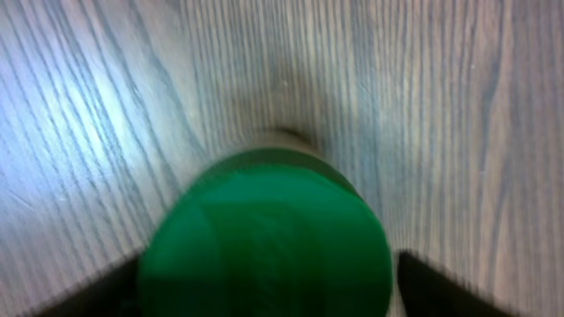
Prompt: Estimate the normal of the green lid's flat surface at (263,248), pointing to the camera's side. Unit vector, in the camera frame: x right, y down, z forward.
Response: x=0.06, y=0.16, z=-0.99

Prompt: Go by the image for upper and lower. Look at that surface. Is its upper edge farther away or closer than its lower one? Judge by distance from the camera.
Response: closer

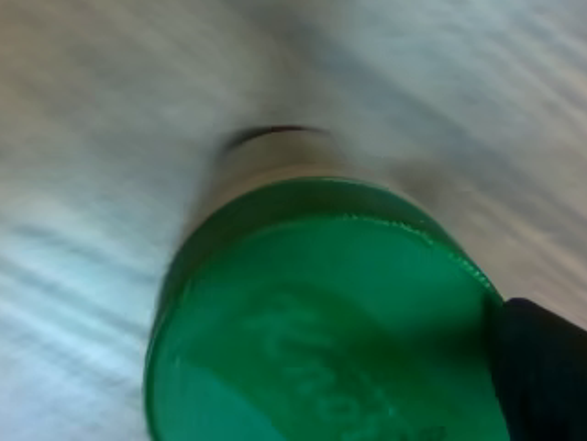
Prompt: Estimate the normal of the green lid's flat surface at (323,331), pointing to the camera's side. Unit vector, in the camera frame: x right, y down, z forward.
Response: x=0.05, y=0.23, z=-0.97

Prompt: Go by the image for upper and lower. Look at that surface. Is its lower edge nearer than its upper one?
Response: no

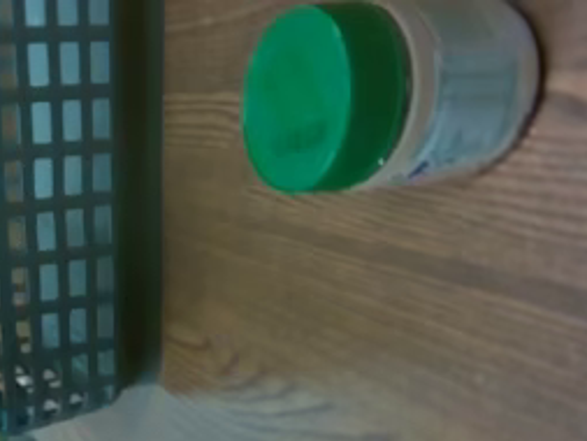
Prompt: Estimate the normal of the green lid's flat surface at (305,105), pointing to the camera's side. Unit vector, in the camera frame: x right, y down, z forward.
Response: x=-0.74, y=0.06, z=-0.67

